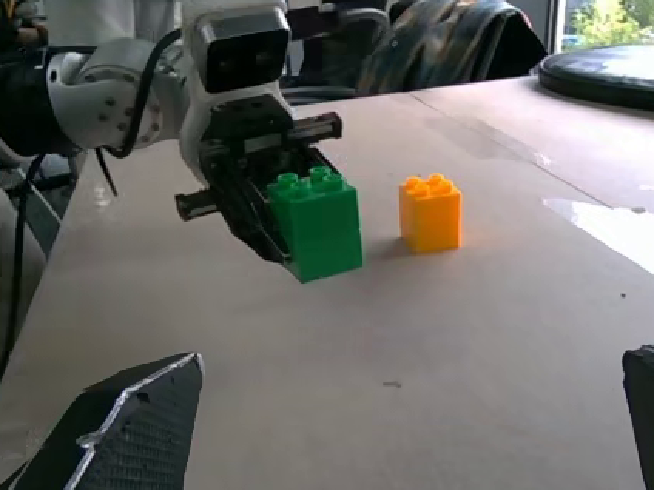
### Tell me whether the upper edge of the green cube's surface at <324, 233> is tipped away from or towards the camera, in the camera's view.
Towards

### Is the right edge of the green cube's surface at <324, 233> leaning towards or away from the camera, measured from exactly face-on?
Away

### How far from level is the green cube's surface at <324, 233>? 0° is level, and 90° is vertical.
87 degrees

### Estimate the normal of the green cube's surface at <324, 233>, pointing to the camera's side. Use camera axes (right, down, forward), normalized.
x=0.22, y=0.34, z=-0.91

